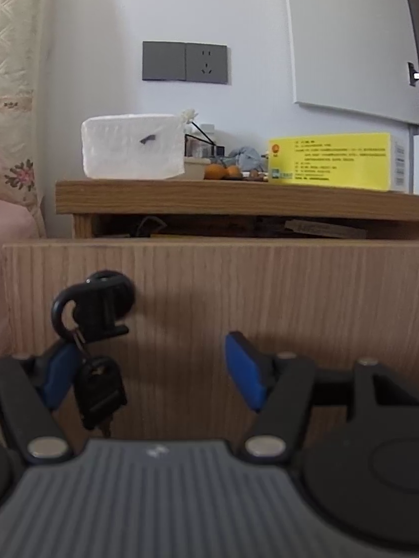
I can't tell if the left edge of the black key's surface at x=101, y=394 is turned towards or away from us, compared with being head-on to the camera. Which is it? Towards us
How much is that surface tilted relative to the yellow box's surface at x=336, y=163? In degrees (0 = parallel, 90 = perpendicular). 74 degrees
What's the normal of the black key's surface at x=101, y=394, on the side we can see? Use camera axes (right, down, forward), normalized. (0.79, 0.04, -0.61)
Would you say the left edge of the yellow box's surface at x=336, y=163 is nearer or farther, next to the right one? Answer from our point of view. Farther
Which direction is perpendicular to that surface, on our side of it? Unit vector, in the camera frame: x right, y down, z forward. (-0.81, 0.12, -0.57)
